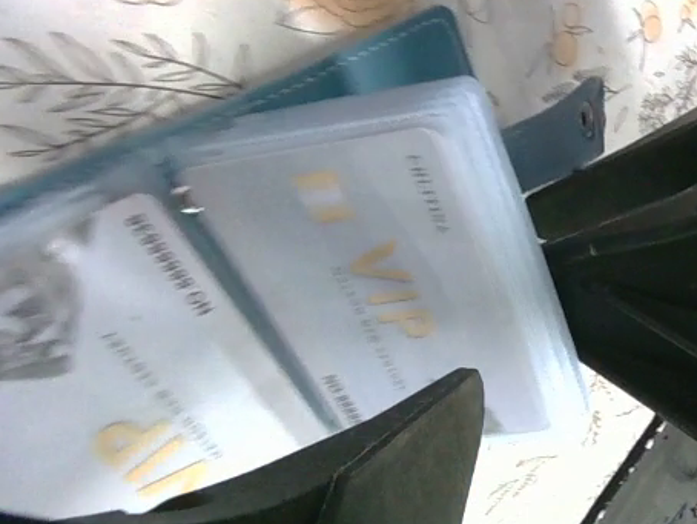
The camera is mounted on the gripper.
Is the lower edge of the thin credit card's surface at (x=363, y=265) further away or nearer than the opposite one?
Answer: Further away
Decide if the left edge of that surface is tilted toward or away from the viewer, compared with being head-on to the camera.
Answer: Away
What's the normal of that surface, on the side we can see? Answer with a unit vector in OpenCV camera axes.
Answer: x=-0.40, y=0.52, z=-0.76
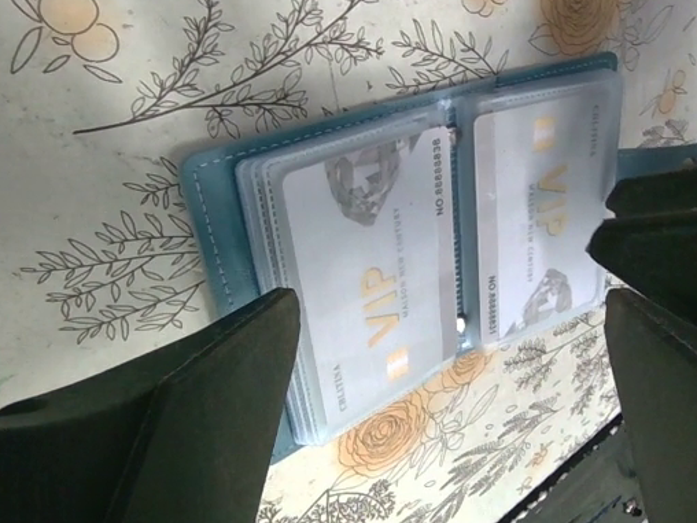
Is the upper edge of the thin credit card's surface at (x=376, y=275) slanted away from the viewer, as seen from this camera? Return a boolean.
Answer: False
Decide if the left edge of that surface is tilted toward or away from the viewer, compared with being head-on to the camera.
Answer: Toward
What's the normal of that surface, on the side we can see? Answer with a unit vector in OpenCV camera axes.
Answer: x=0.54, y=0.32, z=-0.78
